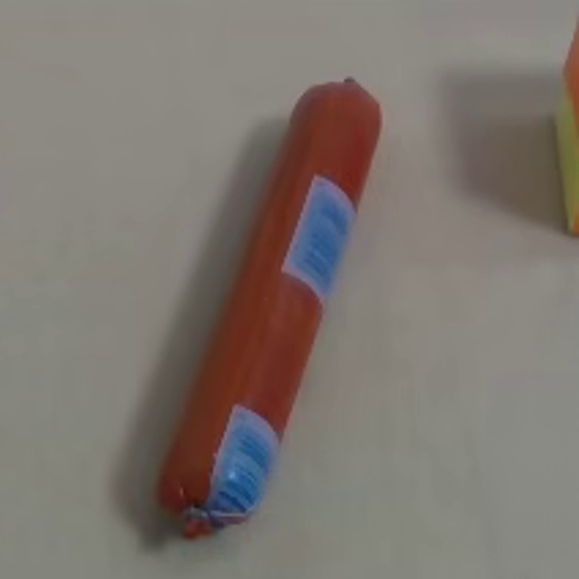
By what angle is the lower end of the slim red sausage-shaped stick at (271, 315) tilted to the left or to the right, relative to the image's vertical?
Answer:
left by 18°
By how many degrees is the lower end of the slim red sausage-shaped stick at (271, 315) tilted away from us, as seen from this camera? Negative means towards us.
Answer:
-41
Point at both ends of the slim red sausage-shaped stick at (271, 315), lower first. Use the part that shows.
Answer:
(198, 539) and (349, 80)
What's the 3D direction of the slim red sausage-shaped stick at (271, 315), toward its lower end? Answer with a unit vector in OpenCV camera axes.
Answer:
(-0.23, 0.72, -0.66)
